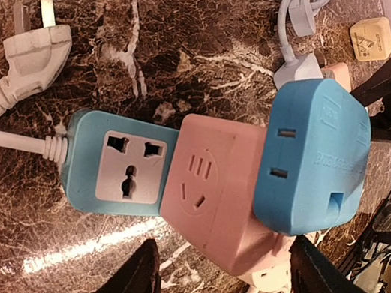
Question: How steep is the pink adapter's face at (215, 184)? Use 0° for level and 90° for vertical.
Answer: 89°

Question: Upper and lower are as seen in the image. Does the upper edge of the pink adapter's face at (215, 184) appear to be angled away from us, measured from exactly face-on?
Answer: yep

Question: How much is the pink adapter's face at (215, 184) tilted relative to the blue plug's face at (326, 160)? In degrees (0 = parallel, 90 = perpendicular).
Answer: 88°

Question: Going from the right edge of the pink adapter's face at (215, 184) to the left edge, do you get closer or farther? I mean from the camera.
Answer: farther

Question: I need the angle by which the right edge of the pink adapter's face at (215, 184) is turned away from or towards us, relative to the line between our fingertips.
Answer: towards by 46°

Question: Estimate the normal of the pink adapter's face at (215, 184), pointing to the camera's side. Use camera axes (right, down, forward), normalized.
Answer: x=-0.79, y=-0.20, z=-0.58

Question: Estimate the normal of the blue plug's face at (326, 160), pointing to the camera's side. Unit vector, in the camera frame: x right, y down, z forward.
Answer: x=0.54, y=0.13, z=-0.83

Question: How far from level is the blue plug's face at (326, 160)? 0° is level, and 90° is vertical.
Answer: 1°

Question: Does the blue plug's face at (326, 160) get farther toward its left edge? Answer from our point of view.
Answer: nope

